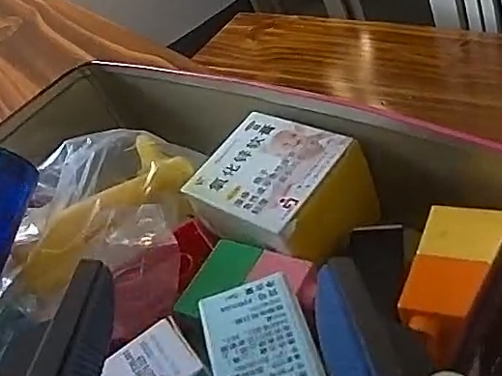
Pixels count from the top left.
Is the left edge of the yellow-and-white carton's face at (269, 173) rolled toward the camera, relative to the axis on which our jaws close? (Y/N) N
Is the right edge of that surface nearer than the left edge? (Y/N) Y
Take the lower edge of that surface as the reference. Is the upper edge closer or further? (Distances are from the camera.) further
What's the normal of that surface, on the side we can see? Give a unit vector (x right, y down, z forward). (-0.38, -0.64, -0.67)
